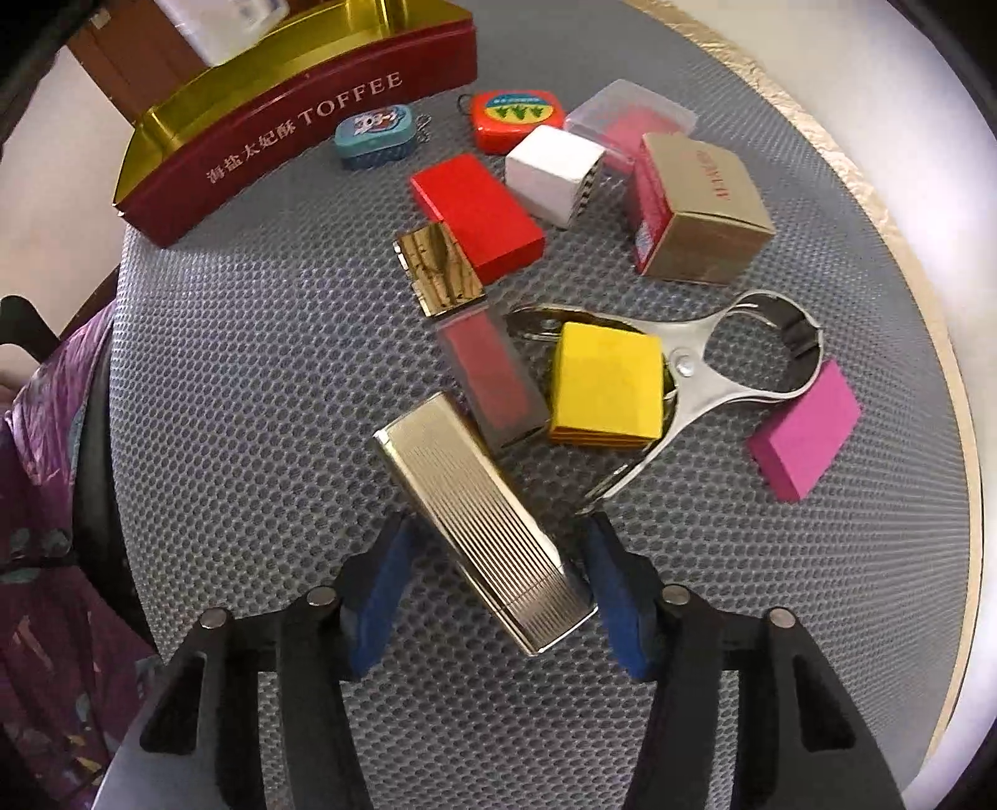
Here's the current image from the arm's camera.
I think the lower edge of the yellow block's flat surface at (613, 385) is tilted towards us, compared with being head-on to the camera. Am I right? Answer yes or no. yes
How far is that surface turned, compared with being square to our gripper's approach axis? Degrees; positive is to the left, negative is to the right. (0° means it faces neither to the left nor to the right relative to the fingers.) 3
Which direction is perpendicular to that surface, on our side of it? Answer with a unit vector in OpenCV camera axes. (-0.04, -0.20, -0.98)
